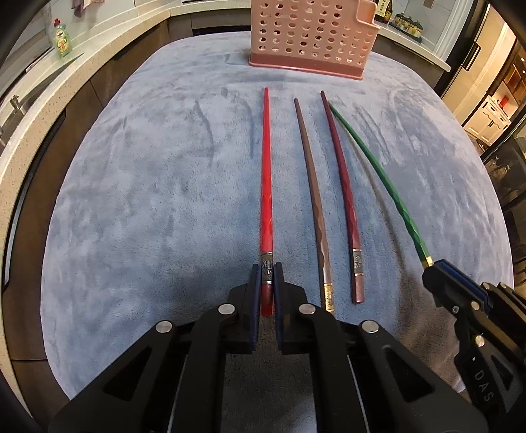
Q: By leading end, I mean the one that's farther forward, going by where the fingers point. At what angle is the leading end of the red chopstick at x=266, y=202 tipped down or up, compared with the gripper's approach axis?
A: up by 51°
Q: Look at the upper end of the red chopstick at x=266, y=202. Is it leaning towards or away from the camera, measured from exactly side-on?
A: away
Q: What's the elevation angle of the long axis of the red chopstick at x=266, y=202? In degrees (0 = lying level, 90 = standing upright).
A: 1°
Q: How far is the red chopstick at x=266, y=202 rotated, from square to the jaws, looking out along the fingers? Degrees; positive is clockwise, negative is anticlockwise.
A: 0
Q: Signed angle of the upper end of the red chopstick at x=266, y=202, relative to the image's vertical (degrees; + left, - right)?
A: 0
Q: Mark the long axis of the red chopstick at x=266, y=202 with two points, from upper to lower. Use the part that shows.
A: x=266, y=87 and x=266, y=316
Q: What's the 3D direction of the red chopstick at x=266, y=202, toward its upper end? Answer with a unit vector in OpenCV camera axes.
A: x=0.01, y=-0.91, z=0.41
